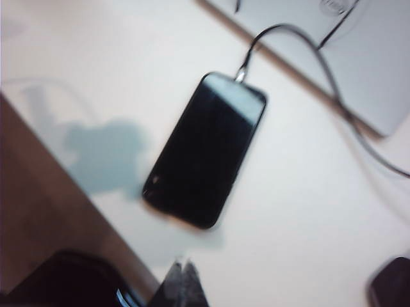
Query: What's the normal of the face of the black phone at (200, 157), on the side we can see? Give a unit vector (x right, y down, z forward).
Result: (0.00, -0.32, -0.95)
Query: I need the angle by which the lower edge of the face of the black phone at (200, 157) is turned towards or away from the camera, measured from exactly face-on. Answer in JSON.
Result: {"direction": "towards", "degrees": 18}
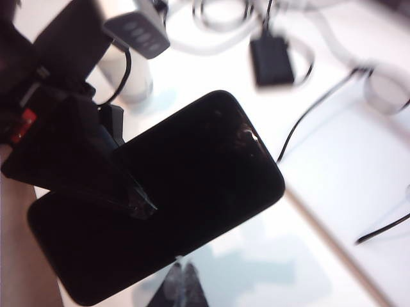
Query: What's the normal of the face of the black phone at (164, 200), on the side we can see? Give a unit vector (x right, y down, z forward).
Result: (-0.15, 0.00, -0.99)
